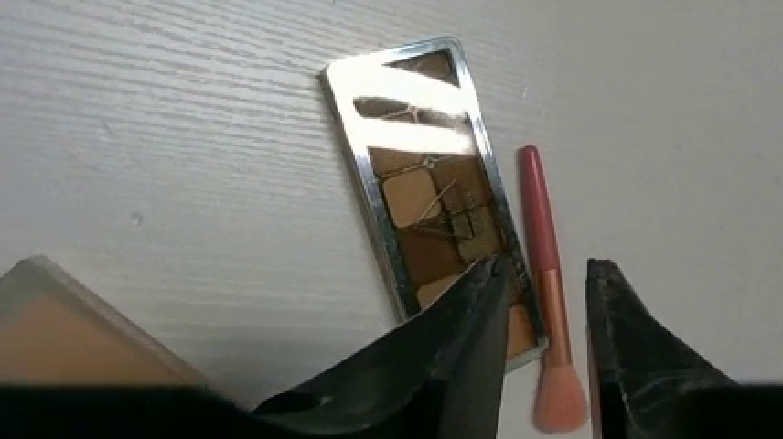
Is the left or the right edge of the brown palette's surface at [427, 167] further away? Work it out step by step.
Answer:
Normal (right, down, forward): (0.27, 0.01, -0.96)
Result: Right.
